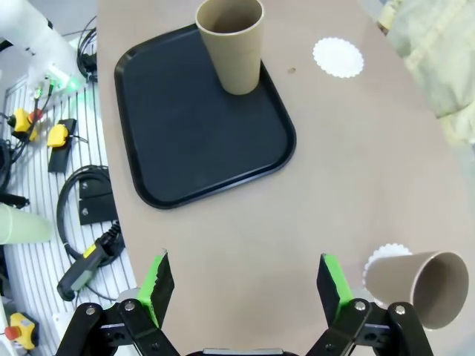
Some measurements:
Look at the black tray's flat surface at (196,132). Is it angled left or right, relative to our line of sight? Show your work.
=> Normal (right, down, forward): (-0.10, -0.23, -0.97)
Result: Left
